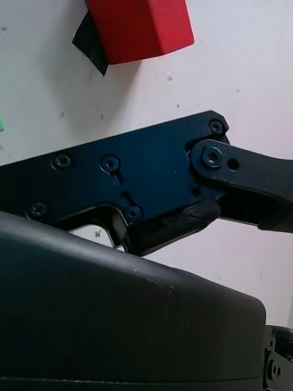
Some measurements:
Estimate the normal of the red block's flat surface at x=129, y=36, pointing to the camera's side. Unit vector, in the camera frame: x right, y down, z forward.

x=-0.59, y=0.54, z=-0.60

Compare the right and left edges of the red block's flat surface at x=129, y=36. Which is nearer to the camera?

Right

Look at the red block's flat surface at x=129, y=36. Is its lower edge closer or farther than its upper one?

Farther

